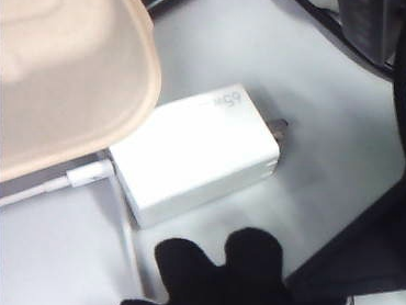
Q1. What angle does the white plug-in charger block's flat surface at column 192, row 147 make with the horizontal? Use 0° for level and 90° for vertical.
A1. 2°

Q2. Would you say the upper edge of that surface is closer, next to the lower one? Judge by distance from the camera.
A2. nope

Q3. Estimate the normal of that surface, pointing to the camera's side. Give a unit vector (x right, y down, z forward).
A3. x=0.09, y=-0.42, z=-0.90

